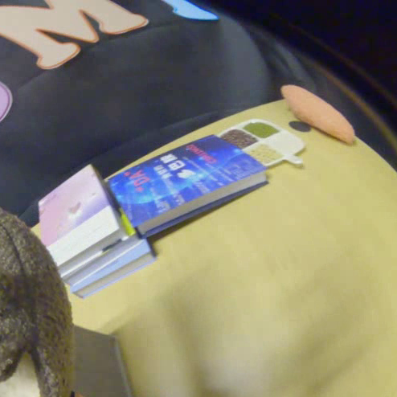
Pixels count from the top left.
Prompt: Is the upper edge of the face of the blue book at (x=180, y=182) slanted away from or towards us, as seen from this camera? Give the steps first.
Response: Normal (right, down, forward): (-0.19, -0.72, -0.67)
Result: away

